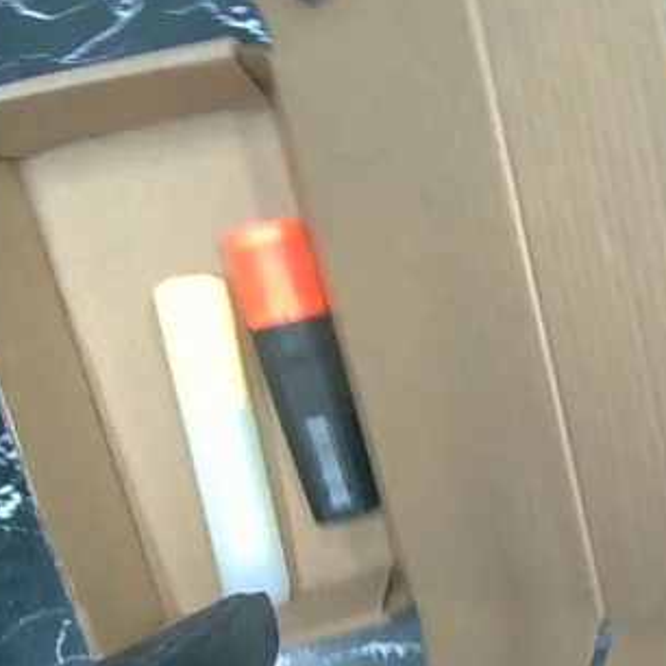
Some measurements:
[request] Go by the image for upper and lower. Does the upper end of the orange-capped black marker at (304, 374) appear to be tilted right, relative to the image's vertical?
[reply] Nope.
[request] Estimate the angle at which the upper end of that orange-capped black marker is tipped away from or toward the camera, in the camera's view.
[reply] Toward by 3 degrees.
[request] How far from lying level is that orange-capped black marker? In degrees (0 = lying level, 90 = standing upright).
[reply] 17 degrees.
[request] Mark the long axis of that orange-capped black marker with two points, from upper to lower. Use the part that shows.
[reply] (255, 222) and (351, 517)
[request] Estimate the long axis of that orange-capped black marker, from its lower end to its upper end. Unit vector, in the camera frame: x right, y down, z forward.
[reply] x=-0.28, y=-0.96, z=-0.02
